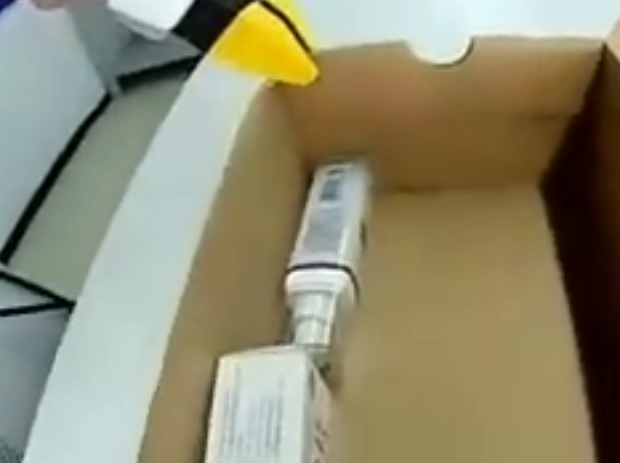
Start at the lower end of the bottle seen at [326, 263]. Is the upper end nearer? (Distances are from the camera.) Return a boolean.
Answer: false
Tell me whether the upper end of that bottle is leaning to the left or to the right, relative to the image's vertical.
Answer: right
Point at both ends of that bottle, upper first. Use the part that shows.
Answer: [349, 160] and [305, 367]
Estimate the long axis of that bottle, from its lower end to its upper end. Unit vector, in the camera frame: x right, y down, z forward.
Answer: (0.18, -0.74, 0.65)
